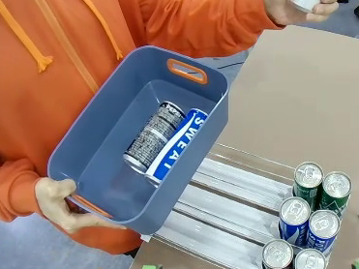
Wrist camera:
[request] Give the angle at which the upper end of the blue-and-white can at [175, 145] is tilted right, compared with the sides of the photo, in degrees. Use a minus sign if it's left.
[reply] 35
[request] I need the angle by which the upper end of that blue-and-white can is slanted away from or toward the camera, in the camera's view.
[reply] Away by 16°.
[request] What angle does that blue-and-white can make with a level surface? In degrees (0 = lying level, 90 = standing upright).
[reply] 4°.
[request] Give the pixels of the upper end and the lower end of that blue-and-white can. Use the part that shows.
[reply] [201, 110] and [151, 181]
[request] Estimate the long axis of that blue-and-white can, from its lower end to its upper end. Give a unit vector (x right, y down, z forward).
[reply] (0.55, -0.77, 0.31)
